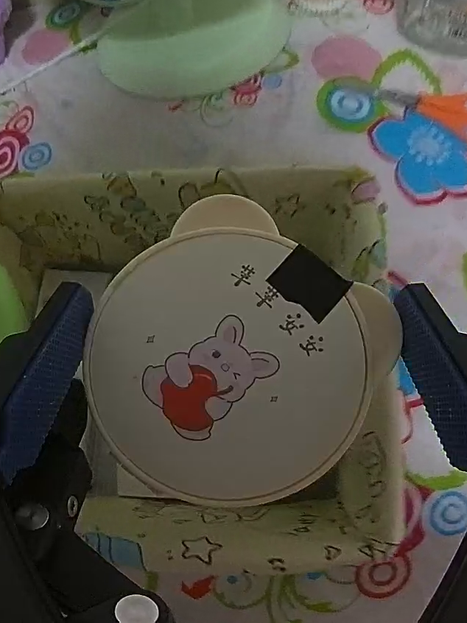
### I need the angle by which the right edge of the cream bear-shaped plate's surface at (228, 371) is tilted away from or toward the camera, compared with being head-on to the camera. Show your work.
Normal (right, down, forward): [-0.08, -0.11, -0.99]
Result: 5° toward

